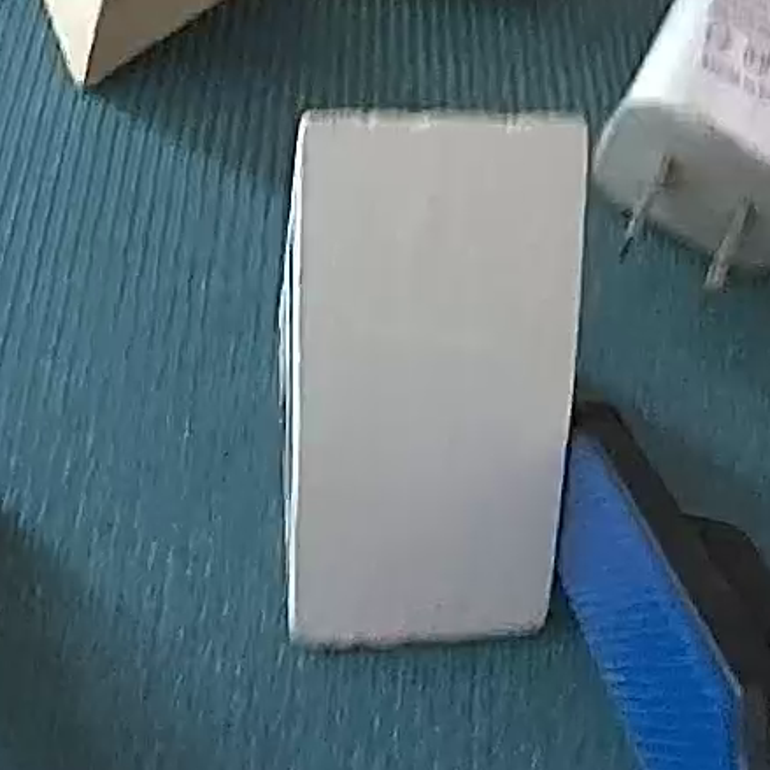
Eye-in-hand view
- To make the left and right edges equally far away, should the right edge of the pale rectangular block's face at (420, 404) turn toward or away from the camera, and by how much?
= turn it 9° toward the camera
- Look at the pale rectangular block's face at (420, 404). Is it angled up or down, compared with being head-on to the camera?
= down
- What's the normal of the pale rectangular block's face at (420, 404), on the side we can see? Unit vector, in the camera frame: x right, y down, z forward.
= [0.11, 0.28, -0.95]
